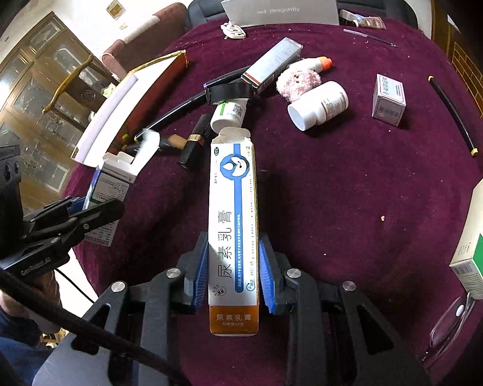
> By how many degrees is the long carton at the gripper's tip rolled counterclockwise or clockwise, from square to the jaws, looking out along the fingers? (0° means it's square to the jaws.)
0 deg
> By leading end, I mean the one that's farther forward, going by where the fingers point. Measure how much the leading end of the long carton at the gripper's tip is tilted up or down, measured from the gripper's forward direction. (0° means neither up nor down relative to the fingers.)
55 deg up
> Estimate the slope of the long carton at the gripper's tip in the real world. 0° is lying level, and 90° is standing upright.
3 deg
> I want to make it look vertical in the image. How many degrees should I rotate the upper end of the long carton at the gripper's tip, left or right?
0 deg
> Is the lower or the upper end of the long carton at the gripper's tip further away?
the upper end
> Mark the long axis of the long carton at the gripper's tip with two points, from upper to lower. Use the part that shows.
[232, 126] and [232, 336]
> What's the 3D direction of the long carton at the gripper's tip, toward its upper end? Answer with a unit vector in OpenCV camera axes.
x=-0.02, y=-0.94, z=0.34
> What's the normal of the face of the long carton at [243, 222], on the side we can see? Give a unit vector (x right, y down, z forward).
x=0.03, y=-0.34, z=-0.94
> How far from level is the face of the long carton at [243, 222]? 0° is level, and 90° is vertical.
20 deg
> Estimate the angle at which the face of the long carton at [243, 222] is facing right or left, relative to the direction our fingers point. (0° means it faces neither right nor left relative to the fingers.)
2 deg left
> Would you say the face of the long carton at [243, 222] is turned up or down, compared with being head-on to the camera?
up
